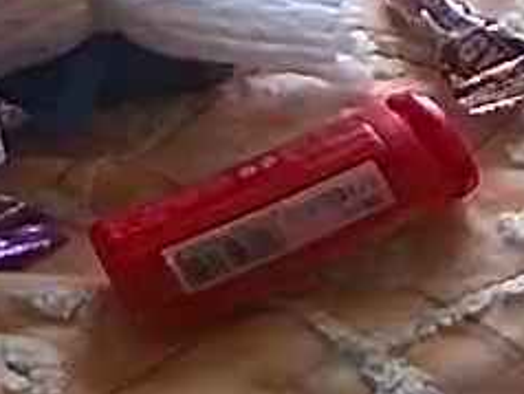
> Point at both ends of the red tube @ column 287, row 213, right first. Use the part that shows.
column 458, row 125 and column 112, row 291
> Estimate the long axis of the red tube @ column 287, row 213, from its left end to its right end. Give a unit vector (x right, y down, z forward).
[0.86, -0.47, 0.19]
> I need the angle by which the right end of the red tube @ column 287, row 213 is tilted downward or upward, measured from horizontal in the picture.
26° up
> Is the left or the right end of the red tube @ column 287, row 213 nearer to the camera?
left
